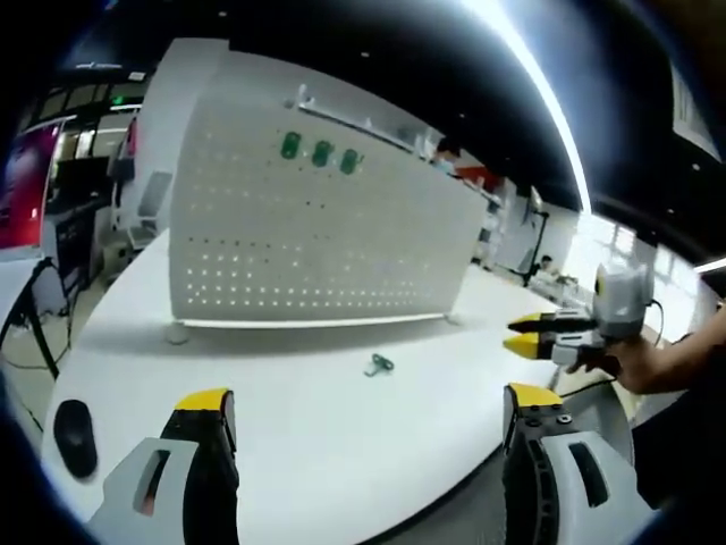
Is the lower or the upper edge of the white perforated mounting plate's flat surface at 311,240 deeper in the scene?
lower
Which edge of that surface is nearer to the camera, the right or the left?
left
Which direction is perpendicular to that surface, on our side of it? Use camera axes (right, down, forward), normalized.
x=0.49, y=0.38, z=-0.79
